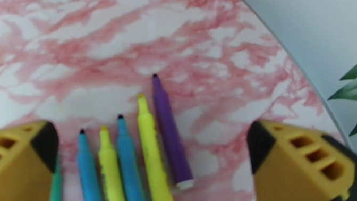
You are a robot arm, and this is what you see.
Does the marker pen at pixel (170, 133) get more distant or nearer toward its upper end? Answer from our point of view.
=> more distant
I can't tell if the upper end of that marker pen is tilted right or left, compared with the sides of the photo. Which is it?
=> left
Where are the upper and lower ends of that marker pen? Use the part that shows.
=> (154, 74) and (185, 189)
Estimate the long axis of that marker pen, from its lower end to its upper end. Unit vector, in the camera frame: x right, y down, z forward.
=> [-0.27, -0.83, 0.49]
